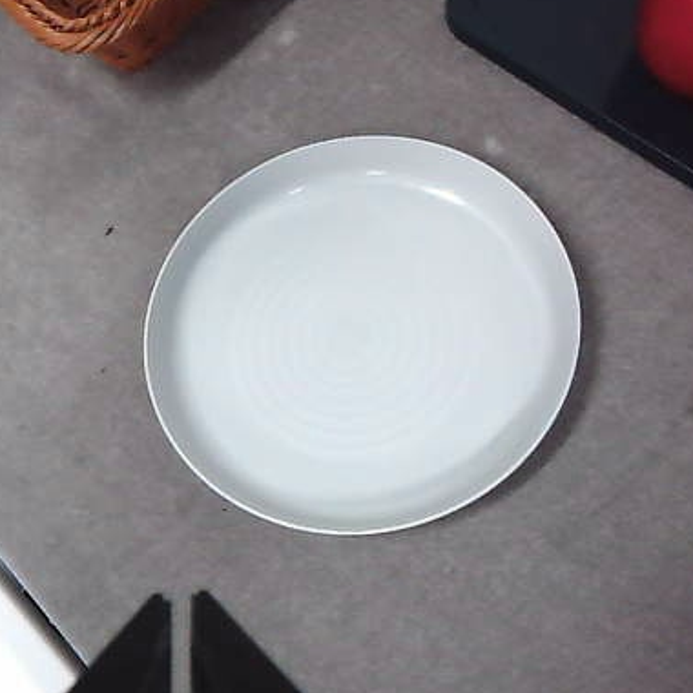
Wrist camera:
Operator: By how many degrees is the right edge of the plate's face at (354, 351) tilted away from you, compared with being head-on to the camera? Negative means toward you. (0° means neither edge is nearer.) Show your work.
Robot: Normal (right, down, forward): [-0.09, -0.35, -0.93]
Result: -5
